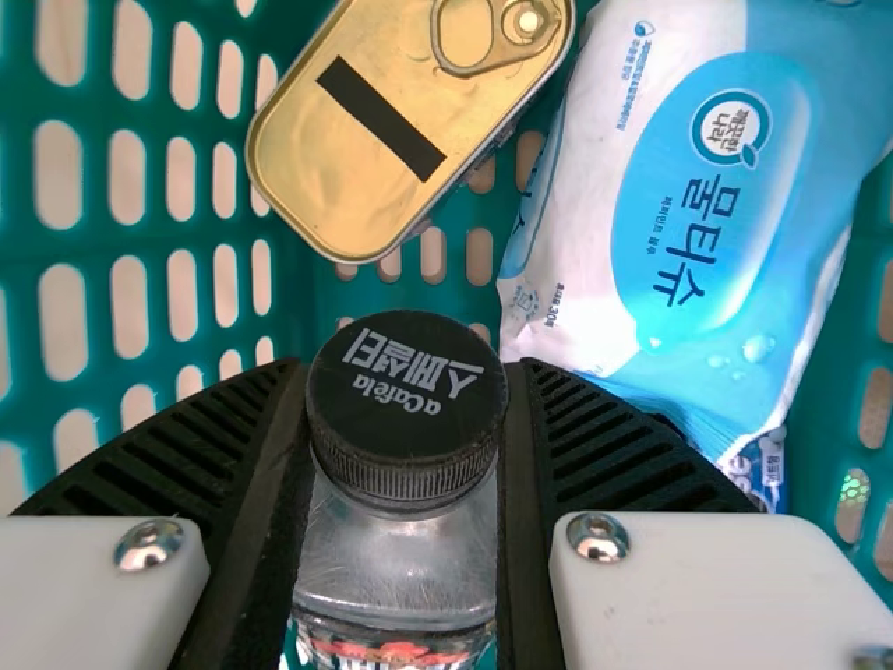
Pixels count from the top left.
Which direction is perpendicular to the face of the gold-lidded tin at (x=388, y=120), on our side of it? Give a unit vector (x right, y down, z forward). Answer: [-0.14, 0.24, -0.96]
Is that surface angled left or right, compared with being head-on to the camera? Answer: Left.
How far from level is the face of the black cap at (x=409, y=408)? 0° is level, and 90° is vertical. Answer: 55°.
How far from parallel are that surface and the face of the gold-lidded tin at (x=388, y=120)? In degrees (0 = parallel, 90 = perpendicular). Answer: 55°.
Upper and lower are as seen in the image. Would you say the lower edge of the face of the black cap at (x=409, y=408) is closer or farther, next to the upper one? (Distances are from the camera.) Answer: Closer.
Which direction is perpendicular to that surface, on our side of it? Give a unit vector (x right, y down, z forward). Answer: [0.05, -0.64, -0.77]
